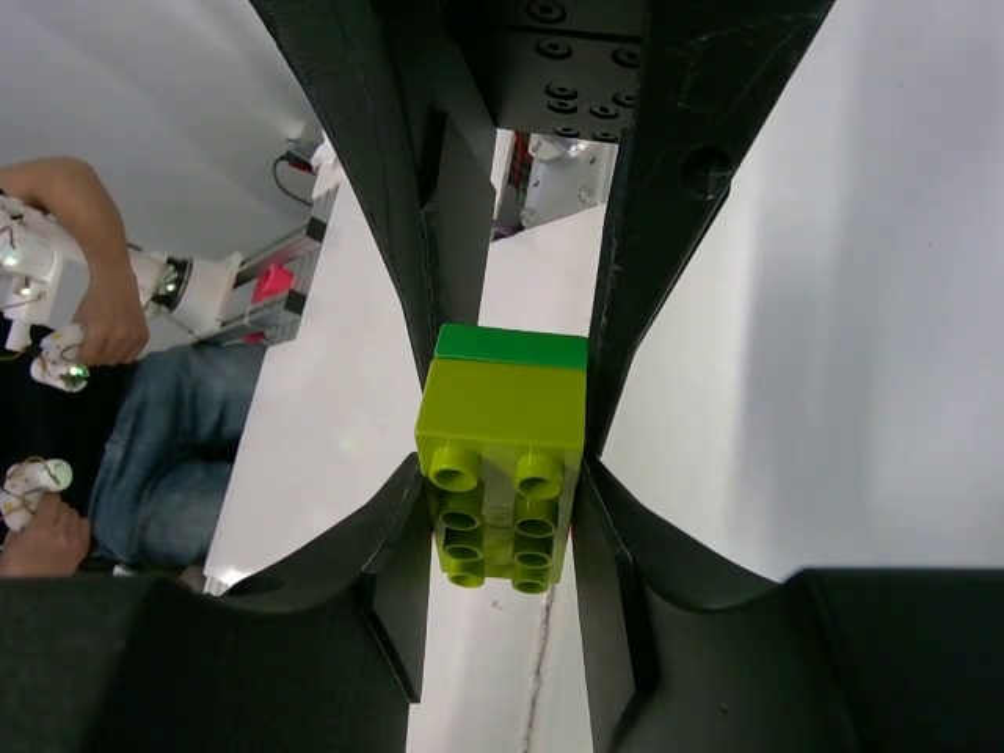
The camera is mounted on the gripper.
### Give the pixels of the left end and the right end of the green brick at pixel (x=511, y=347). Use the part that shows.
(x=436, y=341) and (x=587, y=354)

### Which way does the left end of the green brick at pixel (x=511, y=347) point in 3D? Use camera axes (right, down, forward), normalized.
(-0.99, -0.09, 0.08)

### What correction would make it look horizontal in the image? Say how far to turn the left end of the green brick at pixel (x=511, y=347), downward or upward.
Turn it downward by 5 degrees.

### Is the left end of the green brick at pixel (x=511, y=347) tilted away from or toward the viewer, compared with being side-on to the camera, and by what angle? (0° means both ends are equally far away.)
Away from the viewer by 4 degrees.

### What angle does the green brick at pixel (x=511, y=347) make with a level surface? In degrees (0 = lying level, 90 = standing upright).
44 degrees.

